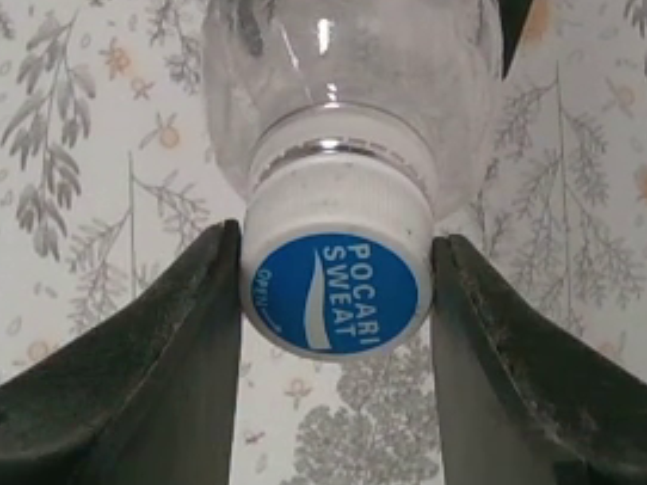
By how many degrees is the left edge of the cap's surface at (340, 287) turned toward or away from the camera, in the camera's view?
0 degrees.

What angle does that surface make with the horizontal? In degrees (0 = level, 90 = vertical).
42 degrees.

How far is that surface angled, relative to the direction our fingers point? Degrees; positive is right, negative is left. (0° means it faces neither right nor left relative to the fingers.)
1

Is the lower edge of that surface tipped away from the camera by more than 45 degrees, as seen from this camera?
No.

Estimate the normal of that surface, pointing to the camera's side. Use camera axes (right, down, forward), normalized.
x=-0.01, y=0.54, z=-0.84

